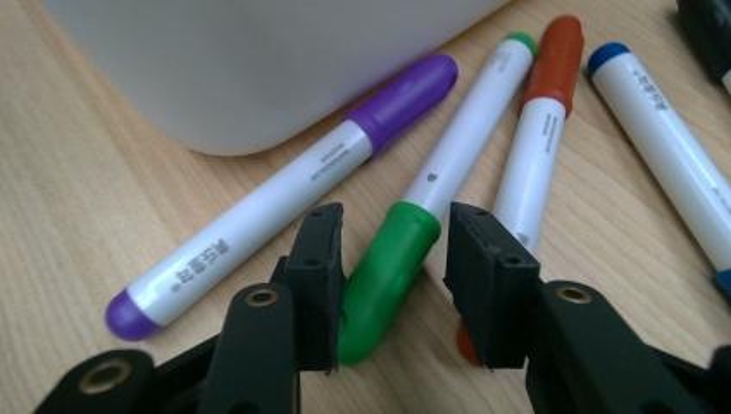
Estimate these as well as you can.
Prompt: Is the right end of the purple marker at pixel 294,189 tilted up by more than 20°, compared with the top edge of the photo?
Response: Yes.

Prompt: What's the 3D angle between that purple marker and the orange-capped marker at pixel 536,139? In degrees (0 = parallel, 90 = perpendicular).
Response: 25°.

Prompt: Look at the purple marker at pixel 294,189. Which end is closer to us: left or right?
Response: The left end.

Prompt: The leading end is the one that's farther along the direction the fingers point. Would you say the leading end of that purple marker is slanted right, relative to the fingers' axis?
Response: Yes.

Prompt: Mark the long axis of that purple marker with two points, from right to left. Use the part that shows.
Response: 454,62 and 113,333

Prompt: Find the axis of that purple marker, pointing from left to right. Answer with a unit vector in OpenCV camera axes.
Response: x=0.73, y=-0.63, z=0.28

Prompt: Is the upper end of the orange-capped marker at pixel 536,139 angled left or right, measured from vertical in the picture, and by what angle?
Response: Right by 14°.

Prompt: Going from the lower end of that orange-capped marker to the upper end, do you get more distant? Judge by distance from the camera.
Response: Yes.

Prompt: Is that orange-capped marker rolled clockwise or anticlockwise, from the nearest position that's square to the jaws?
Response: Clockwise.

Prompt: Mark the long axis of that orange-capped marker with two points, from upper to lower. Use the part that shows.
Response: 567,16 and 509,247

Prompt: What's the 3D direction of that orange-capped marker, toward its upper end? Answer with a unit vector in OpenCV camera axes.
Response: x=0.37, y=-0.86, z=0.36

